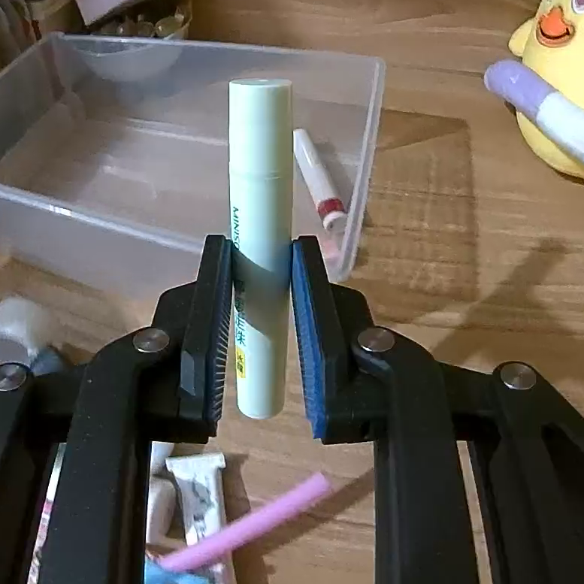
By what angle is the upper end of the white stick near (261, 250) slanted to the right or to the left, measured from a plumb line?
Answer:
Right by 5°.
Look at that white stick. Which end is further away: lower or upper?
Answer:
Lower.
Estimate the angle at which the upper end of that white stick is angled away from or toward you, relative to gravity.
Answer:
Away by 24°.
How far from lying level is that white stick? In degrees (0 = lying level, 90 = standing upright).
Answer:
65°.
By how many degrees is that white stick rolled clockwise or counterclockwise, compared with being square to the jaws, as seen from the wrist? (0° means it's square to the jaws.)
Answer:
CCW by 1°.
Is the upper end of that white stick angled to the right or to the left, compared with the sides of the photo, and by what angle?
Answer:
Left by 1°.
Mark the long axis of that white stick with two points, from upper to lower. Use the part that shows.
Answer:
(258, 79) and (263, 418)
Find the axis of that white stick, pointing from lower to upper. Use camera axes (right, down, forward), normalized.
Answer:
x=0.01, y=-0.84, z=-0.55
